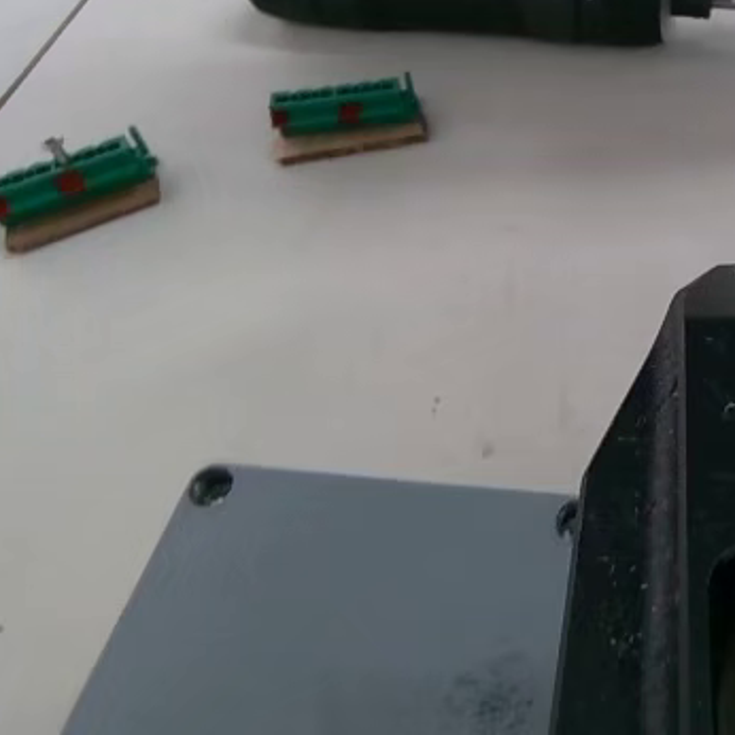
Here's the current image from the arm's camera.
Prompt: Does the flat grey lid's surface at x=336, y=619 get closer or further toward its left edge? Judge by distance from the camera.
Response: Further.

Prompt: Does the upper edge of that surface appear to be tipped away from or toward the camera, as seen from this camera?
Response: Away from the camera.

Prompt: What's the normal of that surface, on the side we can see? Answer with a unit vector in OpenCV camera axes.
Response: (-0.28, -0.54, -0.80)

